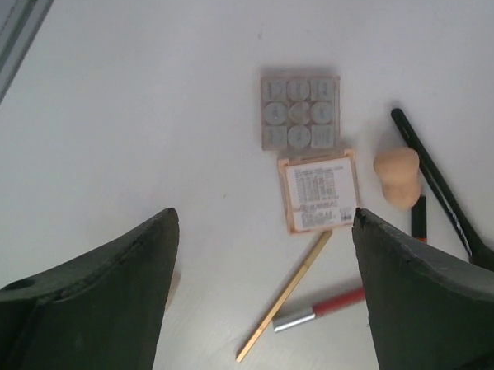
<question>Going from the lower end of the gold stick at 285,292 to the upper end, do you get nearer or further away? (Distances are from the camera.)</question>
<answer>Nearer</answer>
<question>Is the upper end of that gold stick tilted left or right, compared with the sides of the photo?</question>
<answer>Right</answer>
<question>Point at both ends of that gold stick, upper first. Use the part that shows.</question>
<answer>330,229 and 236,361</answer>
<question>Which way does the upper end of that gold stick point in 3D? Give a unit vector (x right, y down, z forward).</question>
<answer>x=0.56, y=-0.82, z=-0.11</answer>
